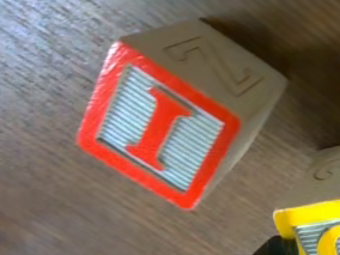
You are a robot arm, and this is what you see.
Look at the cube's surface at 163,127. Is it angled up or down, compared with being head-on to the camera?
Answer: Down
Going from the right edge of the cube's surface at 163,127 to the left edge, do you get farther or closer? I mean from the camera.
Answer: Farther
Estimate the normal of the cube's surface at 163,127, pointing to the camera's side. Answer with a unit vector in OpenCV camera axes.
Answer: x=-0.52, y=0.38, z=-0.77
